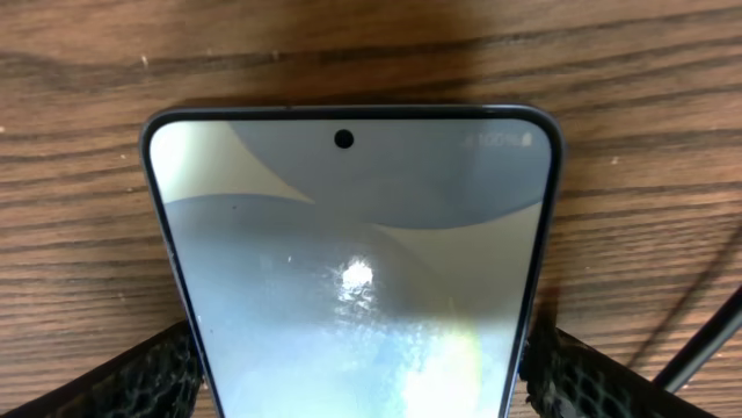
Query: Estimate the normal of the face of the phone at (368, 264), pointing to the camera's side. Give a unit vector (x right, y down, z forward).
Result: (-0.03, 0.39, -0.92)
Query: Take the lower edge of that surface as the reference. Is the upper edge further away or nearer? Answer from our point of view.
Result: nearer
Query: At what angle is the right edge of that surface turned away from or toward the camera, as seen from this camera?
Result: 2° toward the camera
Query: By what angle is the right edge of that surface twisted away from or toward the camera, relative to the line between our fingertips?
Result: 1° toward the camera
